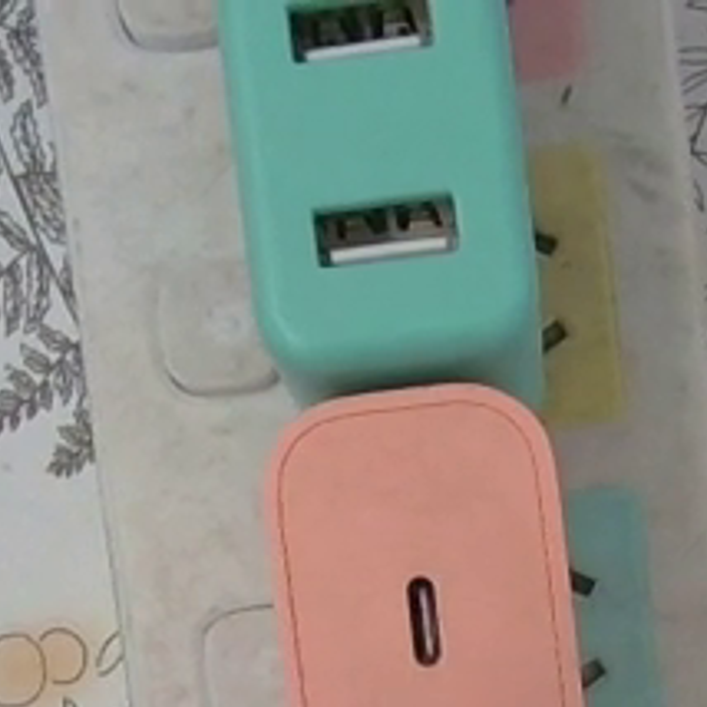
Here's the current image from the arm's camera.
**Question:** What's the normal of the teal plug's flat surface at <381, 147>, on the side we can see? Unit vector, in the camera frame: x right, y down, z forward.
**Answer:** [-0.10, -0.23, -0.97]

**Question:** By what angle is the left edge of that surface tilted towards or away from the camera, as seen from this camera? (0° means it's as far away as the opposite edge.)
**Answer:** Away from the camera by 4°

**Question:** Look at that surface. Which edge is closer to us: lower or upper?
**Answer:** The lower edge

